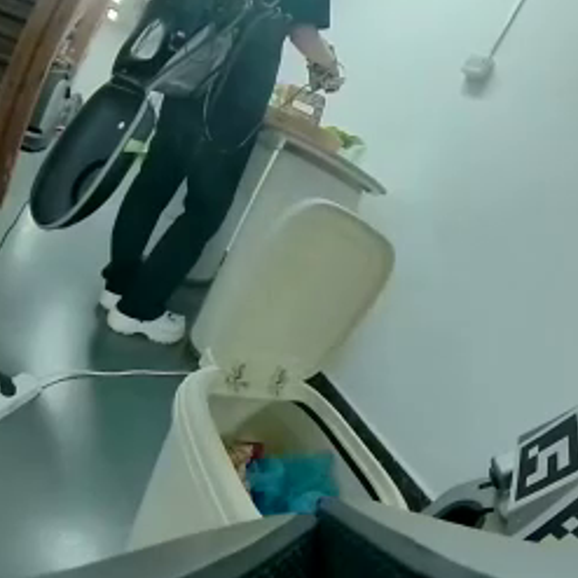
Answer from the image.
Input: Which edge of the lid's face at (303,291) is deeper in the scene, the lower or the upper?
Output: lower
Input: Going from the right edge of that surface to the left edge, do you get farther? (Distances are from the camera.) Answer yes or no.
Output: no
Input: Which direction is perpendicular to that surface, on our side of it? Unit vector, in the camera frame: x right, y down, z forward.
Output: (0.30, 0.52, -0.80)
